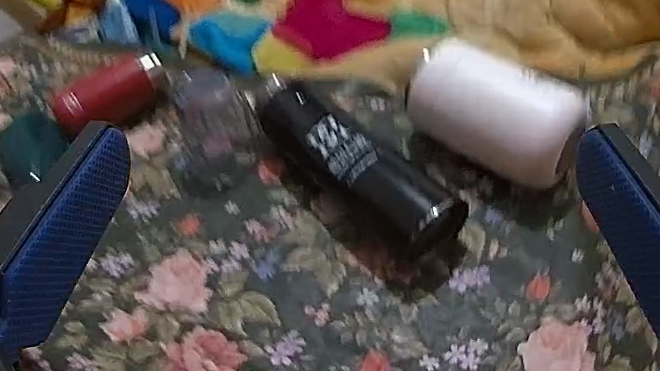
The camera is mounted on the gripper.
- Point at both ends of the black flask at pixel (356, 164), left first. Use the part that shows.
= (261, 88) and (455, 236)
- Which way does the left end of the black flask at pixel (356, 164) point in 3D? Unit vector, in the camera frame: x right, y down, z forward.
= (-0.63, -0.54, 0.55)
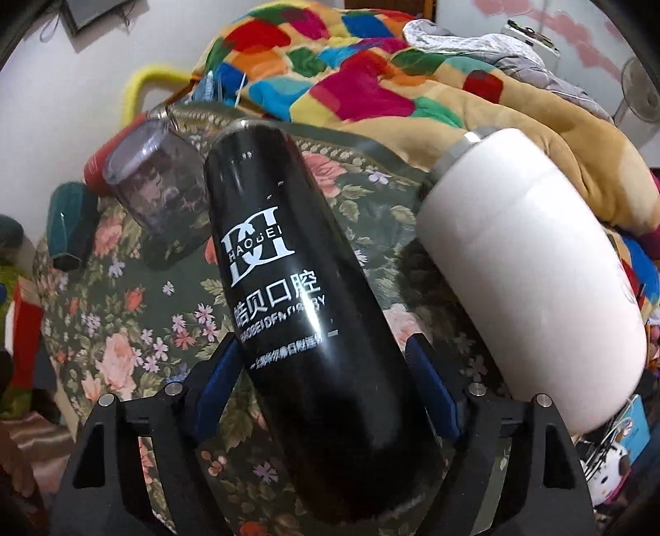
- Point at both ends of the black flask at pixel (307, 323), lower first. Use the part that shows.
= (395, 514) and (234, 121)
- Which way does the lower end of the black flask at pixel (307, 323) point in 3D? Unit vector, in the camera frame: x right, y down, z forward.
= (0.39, 0.85, -0.34)
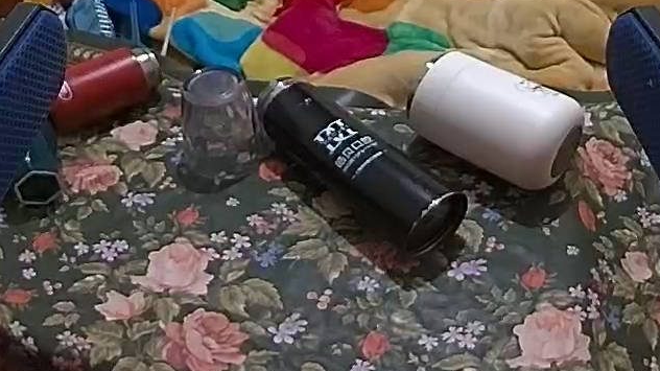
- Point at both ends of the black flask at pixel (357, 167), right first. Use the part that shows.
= (451, 236) and (266, 93)
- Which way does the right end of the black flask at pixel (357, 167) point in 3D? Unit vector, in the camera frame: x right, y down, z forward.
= (0.61, 0.54, -0.58)
